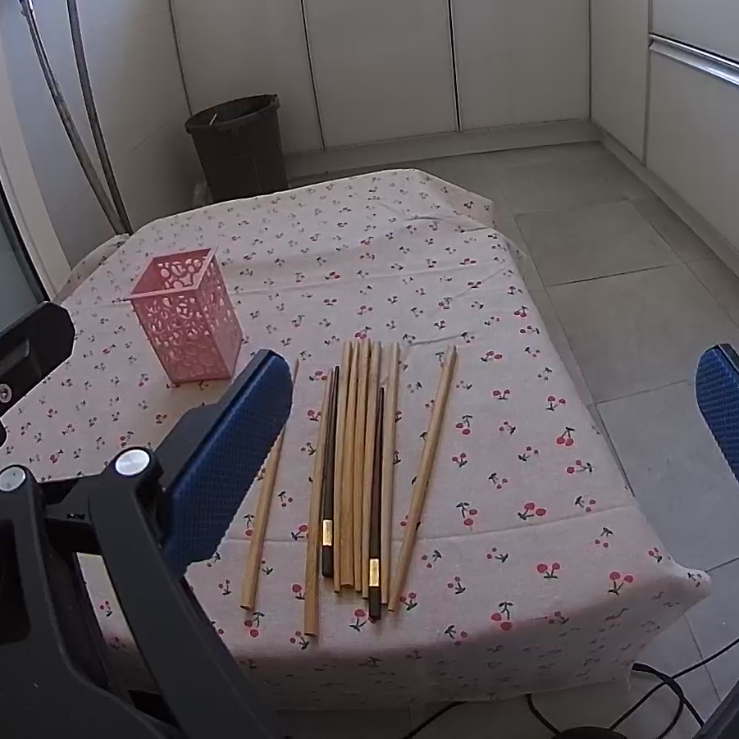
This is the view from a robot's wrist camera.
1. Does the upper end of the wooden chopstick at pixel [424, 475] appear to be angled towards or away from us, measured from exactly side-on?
away
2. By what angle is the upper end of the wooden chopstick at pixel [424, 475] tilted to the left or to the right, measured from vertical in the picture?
right by 13°
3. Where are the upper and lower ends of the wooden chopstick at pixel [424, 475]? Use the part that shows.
[454, 346] and [394, 603]
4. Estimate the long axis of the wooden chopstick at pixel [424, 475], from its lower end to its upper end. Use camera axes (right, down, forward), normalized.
(0.29, -0.71, 0.65)
